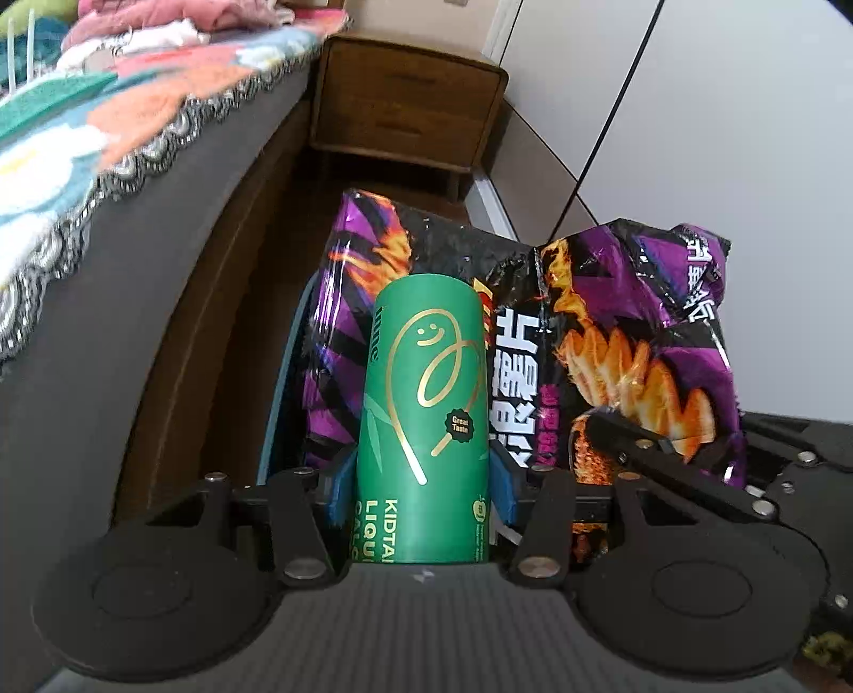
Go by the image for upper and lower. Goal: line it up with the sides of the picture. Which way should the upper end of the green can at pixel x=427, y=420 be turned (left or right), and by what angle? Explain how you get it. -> Ends: upper x=432, y=274; lower x=421, y=565
Result: turn it left by 2 deg
